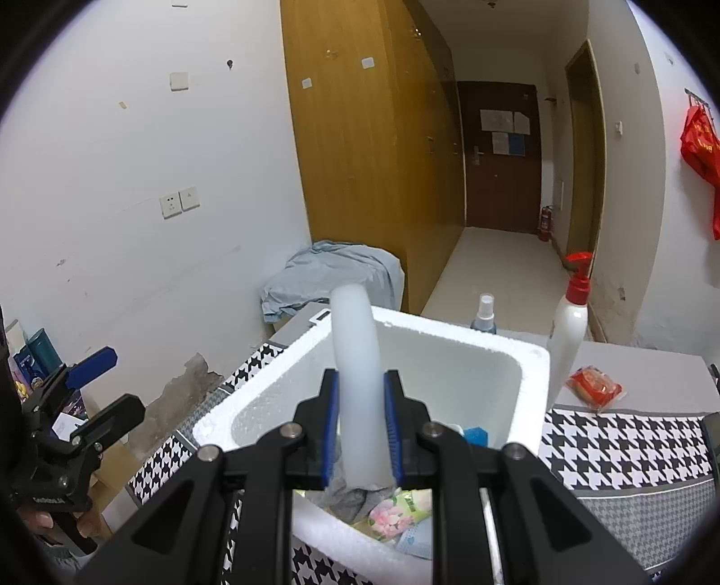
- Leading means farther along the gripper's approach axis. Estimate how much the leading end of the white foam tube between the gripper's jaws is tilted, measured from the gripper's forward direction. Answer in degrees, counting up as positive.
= 53
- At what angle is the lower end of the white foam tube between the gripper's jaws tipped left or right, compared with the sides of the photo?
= 5 degrees right
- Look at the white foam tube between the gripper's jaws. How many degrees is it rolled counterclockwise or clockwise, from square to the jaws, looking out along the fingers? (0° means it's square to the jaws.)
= 6 degrees counterclockwise
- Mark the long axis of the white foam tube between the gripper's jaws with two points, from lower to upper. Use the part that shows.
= (368, 489) and (352, 284)
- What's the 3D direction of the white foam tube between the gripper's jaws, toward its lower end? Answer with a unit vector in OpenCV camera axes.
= [0.08, 0.90, -0.42]
